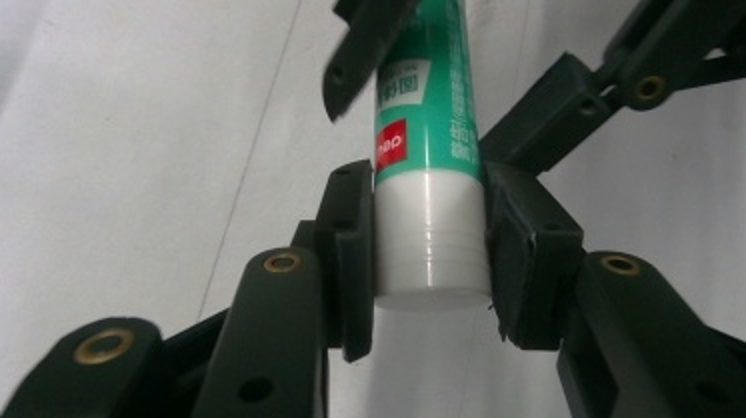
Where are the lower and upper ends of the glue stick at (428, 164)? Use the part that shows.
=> (427, 310) and (429, 0)
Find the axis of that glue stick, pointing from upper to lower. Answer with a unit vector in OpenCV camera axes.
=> x=-0.04, y=0.94, z=-0.35
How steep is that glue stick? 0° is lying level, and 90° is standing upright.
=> 3 deg
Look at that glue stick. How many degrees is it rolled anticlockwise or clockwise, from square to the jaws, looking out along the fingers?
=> 2 deg clockwise
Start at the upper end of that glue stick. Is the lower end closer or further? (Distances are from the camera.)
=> closer
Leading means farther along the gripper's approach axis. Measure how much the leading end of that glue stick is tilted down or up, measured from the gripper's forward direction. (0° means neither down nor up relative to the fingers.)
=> 56 deg up
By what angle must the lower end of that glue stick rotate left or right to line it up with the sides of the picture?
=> 0 deg
